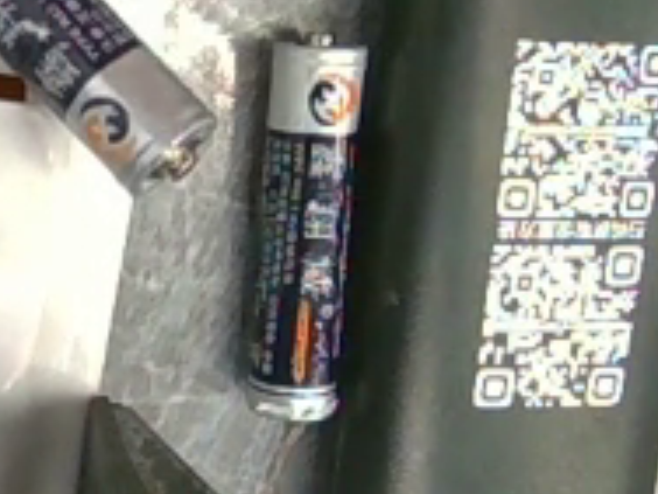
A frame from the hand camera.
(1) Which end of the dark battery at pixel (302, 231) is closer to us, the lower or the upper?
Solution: Upper.
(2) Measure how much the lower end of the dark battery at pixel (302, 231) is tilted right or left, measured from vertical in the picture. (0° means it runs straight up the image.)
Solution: 5 deg left.
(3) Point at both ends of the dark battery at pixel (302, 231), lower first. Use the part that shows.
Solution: (287, 420) and (317, 39)
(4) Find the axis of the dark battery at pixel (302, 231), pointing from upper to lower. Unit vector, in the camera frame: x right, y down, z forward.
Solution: x=-0.08, y=0.98, z=0.20
